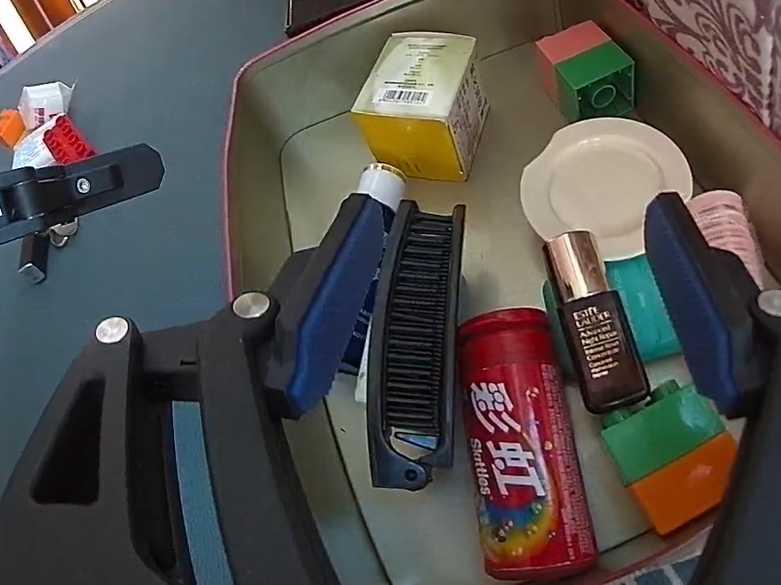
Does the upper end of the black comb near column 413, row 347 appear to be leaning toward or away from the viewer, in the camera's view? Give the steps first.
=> Ends: upper column 423, row 201; lower column 408, row 491
Axis, lower to upper (right, down, forward): (0.10, -0.92, 0.38)
Result: Away from the viewer.
